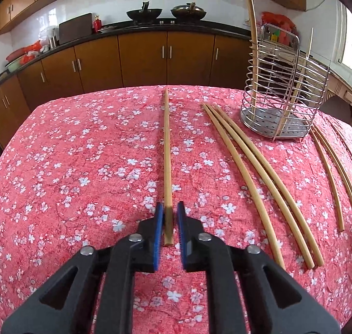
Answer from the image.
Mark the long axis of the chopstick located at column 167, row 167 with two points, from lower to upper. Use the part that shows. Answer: column 169, row 246 and column 166, row 88
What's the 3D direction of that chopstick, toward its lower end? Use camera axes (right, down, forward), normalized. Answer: x=0.05, y=0.78, z=-0.63
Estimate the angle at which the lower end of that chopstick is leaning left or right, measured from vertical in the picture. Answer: 1° right
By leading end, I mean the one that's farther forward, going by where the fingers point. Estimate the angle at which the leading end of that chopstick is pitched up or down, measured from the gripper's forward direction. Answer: 36° up
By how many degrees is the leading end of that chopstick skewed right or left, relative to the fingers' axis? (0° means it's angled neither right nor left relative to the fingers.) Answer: 2° left
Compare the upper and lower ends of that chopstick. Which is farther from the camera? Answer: the upper end
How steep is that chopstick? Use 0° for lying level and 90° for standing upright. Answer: 0°
